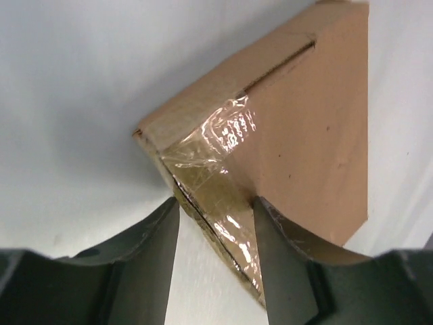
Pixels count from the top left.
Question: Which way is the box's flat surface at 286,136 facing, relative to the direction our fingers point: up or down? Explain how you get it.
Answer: Normal (right, down, forward): [0.54, 0.36, -0.76]
Fingers: [0.00, -0.77, 0.64]
Result: up

